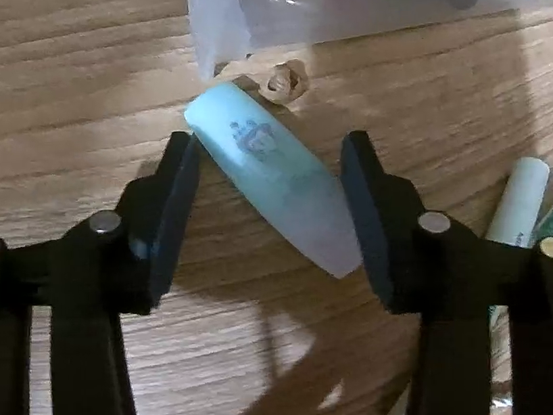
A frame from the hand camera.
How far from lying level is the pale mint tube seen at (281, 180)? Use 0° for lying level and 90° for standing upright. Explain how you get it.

Ends: upper (206, 90); lower (359, 265)
Axis, lower to upper (right, down, forward): (-0.65, -0.76, -0.01)
Up: (0.14, -0.19, -0.97)
Result: 4°

